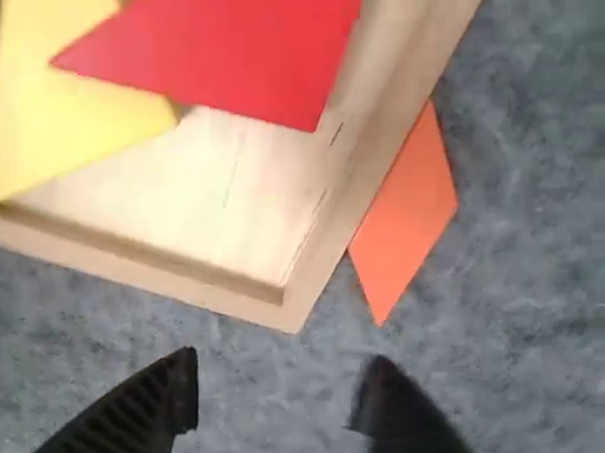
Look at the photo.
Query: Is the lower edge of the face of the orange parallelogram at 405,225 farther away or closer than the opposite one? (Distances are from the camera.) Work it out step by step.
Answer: Normal (right, down, forward): x=0.08, y=0.47, z=-0.88
Result: farther away
